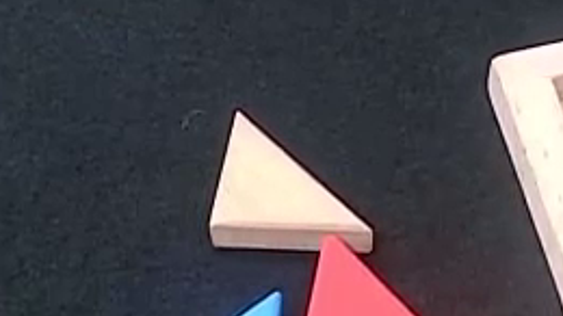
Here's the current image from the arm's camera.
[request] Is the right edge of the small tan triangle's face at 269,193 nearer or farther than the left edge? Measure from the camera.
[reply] Nearer
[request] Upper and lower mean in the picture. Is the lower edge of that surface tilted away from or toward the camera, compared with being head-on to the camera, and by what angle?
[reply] Toward by 46 degrees
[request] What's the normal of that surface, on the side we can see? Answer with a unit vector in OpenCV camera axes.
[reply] [-0.11, -0.74, -0.66]
